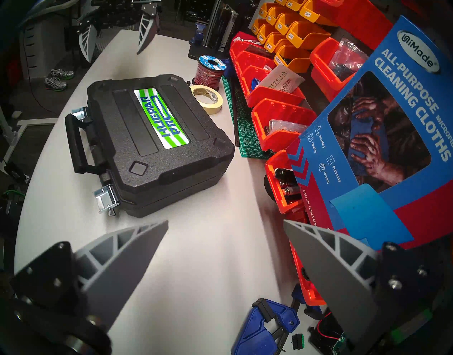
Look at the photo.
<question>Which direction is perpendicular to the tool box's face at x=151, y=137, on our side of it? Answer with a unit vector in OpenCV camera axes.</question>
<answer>[0.34, -0.51, -0.79]</answer>
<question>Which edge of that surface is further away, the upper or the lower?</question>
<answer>upper</answer>
